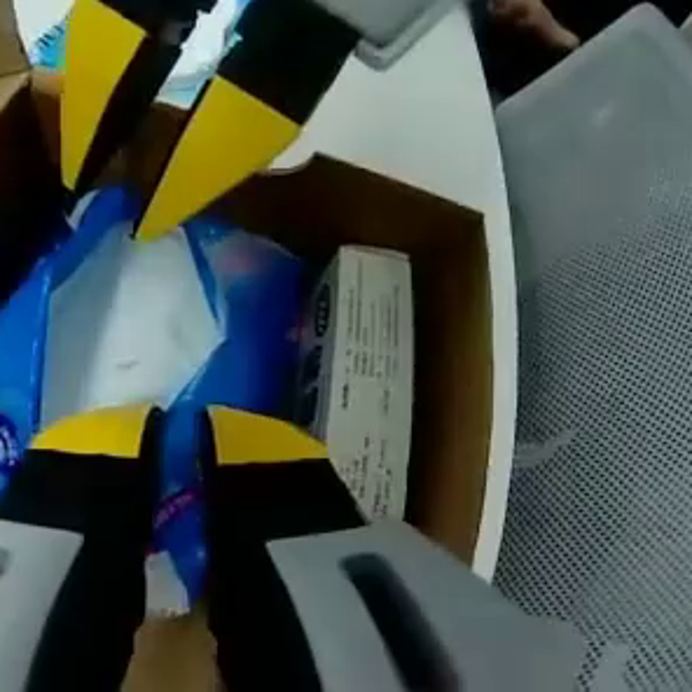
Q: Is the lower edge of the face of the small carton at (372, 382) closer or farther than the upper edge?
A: Closer.
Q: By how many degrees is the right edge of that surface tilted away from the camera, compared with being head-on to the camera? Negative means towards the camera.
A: 27
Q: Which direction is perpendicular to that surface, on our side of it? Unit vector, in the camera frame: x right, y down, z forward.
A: x=0.40, y=-0.28, z=-0.87
